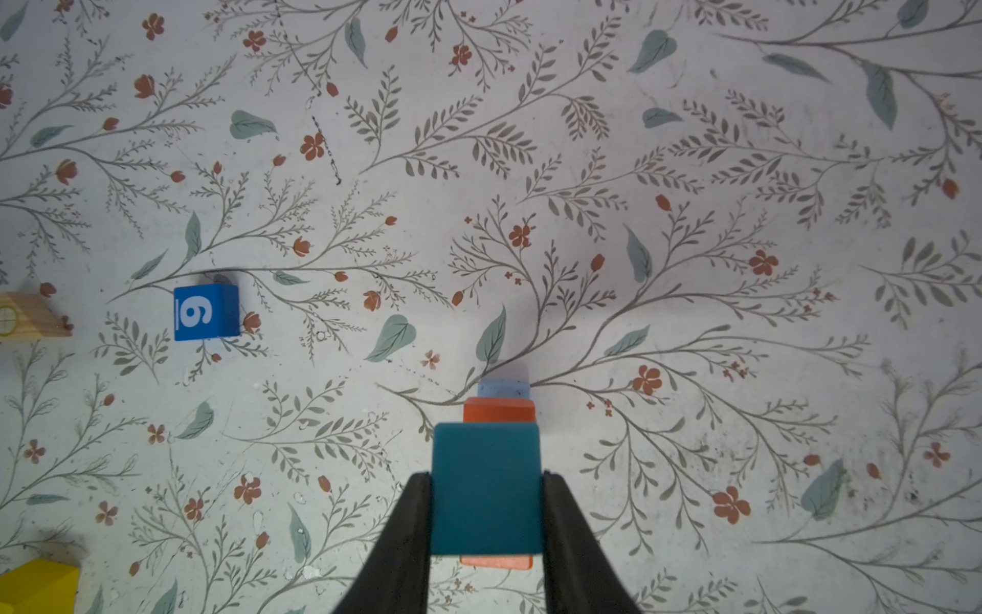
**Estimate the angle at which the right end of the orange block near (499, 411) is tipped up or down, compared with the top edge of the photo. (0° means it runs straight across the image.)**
Down by 1°.

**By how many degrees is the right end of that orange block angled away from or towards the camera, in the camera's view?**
Towards the camera by 1°.

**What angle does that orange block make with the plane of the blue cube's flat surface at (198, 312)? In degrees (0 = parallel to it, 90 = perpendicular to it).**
0°.

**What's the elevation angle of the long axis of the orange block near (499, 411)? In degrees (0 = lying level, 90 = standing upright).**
1°.

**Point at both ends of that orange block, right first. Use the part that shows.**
(535, 411) and (463, 410)

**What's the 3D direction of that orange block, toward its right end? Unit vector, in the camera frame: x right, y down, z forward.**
(1.00, 0.01, -0.04)

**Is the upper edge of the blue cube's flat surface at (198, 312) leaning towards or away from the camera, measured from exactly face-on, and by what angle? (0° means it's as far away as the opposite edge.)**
Away from the camera by 2°.

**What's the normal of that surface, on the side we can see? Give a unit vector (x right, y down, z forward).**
(-0.05, -0.04, -1.00)

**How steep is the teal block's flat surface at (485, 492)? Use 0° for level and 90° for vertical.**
8°.

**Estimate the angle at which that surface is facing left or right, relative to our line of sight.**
Left by 1°.

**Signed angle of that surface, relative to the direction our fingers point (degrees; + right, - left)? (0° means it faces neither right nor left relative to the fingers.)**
-2

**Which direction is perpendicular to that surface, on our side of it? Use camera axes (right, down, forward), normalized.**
(-0.01, -0.18, -0.98)

